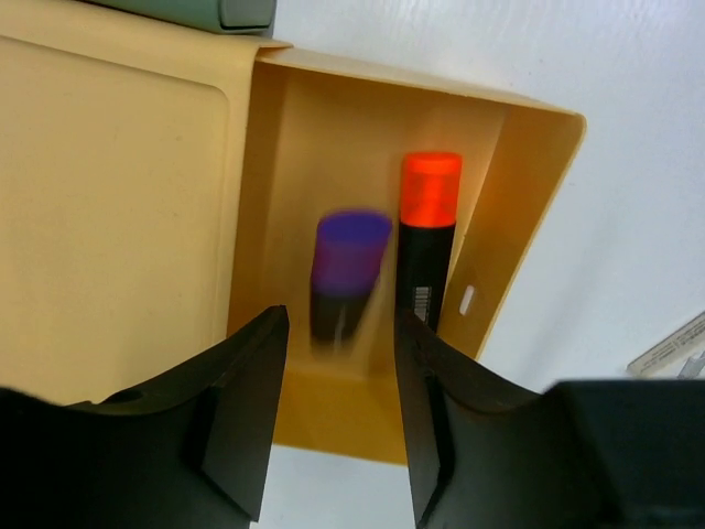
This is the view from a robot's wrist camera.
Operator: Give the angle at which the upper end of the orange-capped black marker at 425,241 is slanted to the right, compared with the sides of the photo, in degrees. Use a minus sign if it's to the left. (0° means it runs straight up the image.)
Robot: 5
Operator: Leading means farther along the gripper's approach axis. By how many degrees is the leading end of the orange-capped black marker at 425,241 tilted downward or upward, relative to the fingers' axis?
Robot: up by 70°
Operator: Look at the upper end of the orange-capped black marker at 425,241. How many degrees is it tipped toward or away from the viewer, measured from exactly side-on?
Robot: toward by 28°
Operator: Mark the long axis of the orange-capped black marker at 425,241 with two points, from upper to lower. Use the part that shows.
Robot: 433,151 and 417,329
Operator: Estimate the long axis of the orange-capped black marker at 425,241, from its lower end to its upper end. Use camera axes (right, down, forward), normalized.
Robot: (0.00, -0.87, -0.50)
